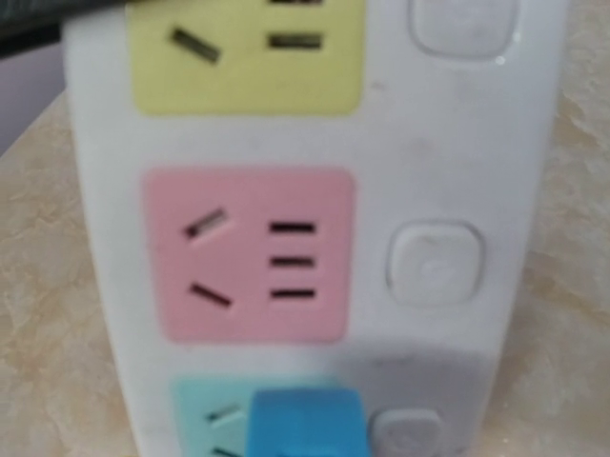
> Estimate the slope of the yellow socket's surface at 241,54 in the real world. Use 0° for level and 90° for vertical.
56 degrees
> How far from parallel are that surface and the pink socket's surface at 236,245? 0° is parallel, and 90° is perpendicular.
1 degree
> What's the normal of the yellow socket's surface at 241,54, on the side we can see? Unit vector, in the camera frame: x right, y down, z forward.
(0.03, 0.42, -0.91)
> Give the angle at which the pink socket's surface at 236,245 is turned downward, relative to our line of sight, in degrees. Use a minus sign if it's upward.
25
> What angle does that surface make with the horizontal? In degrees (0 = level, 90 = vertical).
55 degrees
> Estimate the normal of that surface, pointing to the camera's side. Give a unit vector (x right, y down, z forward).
(0.02, 0.39, -0.92)
